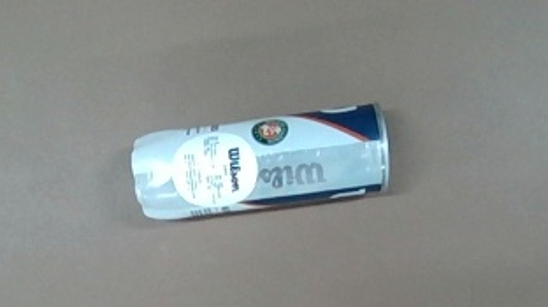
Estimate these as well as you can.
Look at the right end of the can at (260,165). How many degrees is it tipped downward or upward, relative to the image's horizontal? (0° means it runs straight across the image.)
10 degrees upward
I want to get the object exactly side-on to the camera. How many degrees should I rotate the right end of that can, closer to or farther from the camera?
0 degrees
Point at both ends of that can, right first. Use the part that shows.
(388,142) and (134,188)
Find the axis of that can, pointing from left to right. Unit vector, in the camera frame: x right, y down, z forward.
[0.98, -0.17, 0.03]
